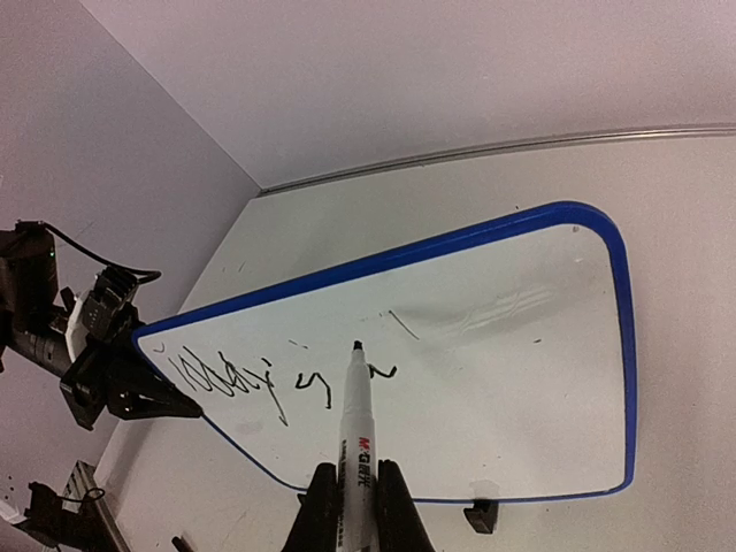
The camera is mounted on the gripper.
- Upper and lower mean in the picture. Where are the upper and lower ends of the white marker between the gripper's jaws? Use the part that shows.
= (358,342) and (356,551)
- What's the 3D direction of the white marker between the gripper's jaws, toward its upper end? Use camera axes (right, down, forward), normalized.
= (-0.02, -0.41, 0.91)
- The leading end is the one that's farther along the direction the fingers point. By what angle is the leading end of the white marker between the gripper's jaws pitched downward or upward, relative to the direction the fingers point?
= 2 deg down
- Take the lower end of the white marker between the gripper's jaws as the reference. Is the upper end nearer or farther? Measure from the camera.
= Farther
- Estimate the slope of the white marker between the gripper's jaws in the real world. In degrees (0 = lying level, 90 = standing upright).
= 19 deg
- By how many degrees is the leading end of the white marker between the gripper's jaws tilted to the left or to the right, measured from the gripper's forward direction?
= 0 deg
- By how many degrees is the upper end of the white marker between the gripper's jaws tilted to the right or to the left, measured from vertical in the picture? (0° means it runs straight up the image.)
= 1 deg right
